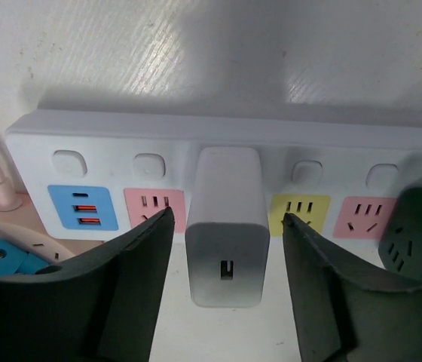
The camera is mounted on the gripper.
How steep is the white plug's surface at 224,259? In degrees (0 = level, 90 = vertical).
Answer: 2°
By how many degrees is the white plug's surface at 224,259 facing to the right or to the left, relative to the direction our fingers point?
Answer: 4° right
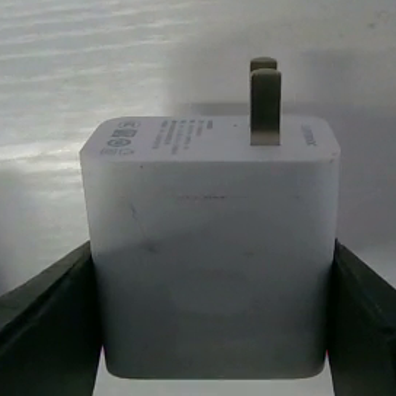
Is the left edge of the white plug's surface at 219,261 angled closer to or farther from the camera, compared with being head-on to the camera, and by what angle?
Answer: 2° farther
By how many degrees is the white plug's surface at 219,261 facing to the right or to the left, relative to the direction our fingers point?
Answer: 1° right
